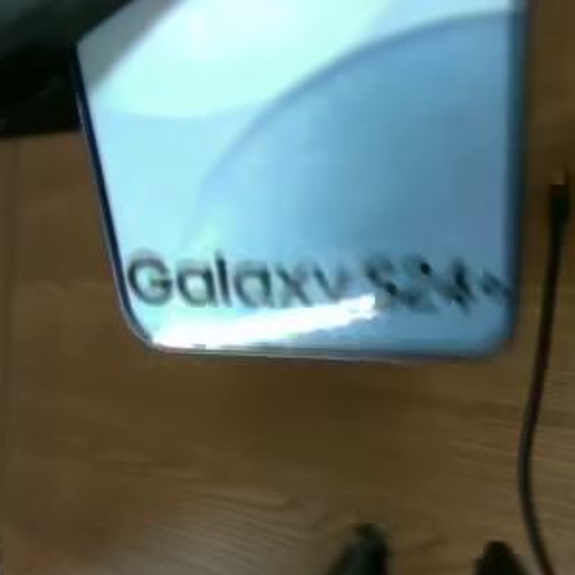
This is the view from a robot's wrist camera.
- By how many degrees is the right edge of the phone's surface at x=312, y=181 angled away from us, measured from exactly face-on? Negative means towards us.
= -14
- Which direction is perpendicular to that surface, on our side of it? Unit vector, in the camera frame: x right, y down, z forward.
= (-0.28, 0.26, -0.92)
